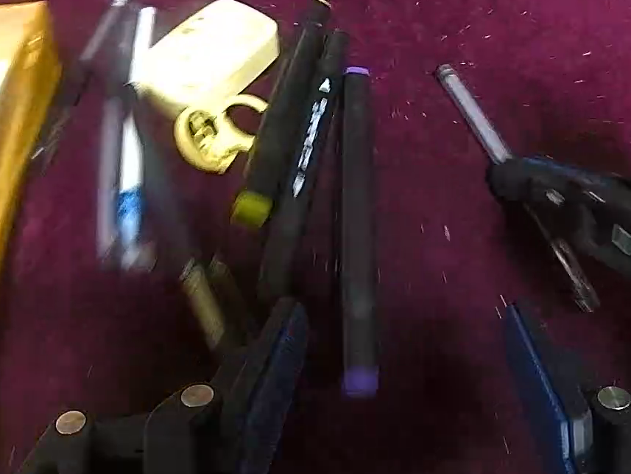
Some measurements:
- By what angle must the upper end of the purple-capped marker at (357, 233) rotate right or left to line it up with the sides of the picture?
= turn it right by 1 degree
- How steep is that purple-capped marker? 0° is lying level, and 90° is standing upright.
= 7 degrees
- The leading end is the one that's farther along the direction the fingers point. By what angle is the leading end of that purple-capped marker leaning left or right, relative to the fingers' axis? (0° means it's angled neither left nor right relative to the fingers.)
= left by 5 degrees
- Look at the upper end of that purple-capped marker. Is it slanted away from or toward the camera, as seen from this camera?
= away
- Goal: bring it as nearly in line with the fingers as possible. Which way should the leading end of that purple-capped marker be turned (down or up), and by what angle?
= turn it down by 37 degrees
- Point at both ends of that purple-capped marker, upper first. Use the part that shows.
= (357, 67) and (362, 398)
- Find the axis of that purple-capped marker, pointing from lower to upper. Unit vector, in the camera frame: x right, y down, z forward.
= (0.04, -0.85, 0.53)
